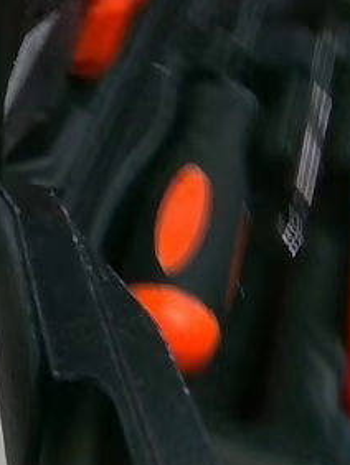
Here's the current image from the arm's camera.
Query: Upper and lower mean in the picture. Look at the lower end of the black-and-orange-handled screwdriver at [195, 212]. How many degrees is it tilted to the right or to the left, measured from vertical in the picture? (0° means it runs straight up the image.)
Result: to the left by 12°
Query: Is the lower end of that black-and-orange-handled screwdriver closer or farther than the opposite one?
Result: closer
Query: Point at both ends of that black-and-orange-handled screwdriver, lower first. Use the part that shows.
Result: [162, 367] and [227, 56]
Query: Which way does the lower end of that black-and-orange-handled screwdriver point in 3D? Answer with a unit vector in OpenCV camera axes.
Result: (-0.18, 0.76, -0.63)
